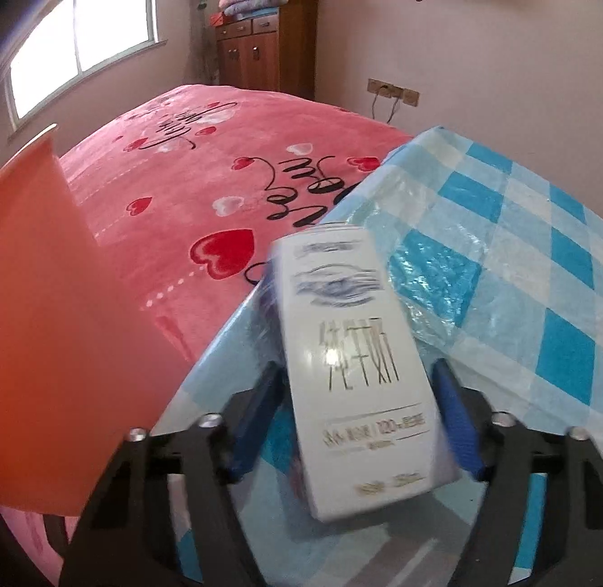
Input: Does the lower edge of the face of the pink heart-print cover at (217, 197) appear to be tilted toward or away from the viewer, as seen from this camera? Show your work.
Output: Normal (right, down, forward): x=-0.11, y=-0.52, z=-0.85
Result: toward
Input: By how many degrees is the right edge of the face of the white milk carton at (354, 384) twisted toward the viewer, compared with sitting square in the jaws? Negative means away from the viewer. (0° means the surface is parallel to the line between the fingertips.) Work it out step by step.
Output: Normal (right, down, forward): x=-0.04, y=-0.55, z=-0.83
Line between the fingertips: x=0.98, y=0.01, z=-0.19
Result: -6
